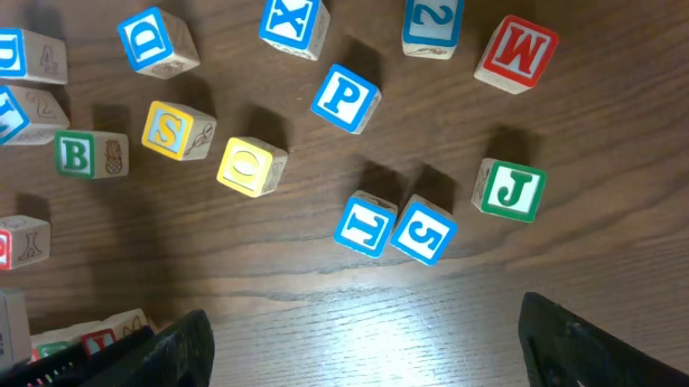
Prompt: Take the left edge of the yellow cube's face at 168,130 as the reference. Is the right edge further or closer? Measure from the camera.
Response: Closer

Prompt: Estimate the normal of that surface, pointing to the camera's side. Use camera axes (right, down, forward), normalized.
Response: x=-0.18, y=0.13, z=-0.97

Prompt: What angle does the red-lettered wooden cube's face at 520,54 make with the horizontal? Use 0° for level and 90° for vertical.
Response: 1 degree

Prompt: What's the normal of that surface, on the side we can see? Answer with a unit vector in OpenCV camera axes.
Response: x=-0.19, y=0.13, z=-0.97

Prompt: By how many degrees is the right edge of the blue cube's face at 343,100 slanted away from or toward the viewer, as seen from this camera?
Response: 11 degrees toward the viewer

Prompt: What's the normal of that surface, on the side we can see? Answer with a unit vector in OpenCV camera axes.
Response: x=-0.19, y=0.14, z=-0.97

